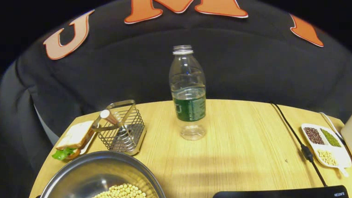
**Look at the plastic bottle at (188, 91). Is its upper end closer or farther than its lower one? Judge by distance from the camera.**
closer

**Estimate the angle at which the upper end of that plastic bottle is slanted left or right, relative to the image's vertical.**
left by 7°

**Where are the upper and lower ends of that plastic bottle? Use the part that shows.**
(181, 45) and (193, 140)

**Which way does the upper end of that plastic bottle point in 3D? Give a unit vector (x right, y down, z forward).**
x=-0.14, y=-0.95, z=-0.29

